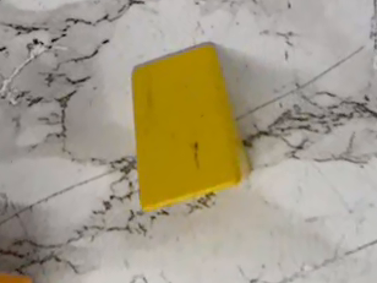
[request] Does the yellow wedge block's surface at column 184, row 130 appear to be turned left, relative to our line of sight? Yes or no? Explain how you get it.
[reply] Normal (right, down, forward): [-0.32, -0.66, -0.67]
Result: yes
